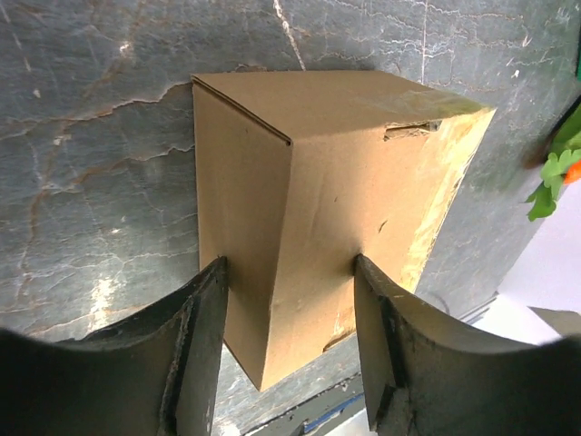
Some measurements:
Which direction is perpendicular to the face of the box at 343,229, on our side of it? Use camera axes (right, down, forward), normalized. x=0.59, y=0.50, z=-0.63
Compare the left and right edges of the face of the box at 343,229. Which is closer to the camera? the left edge
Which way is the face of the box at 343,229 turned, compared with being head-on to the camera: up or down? down
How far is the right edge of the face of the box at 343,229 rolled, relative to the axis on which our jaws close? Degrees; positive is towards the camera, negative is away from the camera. -37
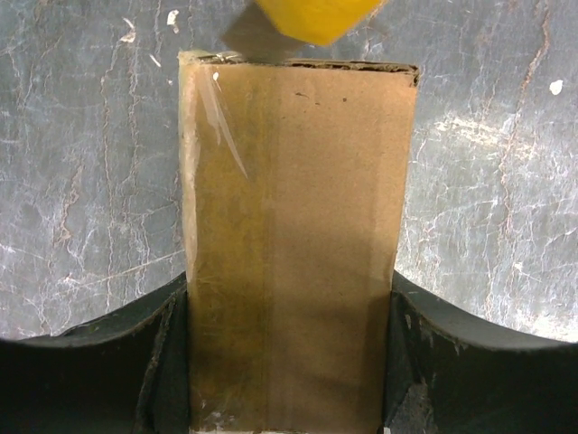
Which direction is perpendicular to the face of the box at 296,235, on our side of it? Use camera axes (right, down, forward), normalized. x=-0.01, y=0.19, z=-0.98
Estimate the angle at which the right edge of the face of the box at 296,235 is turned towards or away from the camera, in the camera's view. away from the camera by 1 degree
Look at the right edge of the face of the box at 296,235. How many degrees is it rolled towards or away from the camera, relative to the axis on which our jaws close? 0 degrees
